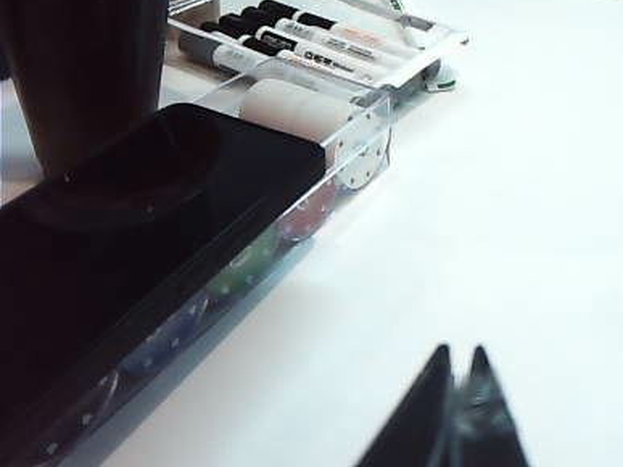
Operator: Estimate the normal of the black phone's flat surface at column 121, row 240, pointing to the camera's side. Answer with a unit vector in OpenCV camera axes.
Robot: [-0.09, -0.74, -0.66]
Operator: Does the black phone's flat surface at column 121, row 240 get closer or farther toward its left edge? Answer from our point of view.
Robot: farther
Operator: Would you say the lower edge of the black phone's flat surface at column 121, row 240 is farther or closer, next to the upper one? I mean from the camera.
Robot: closer
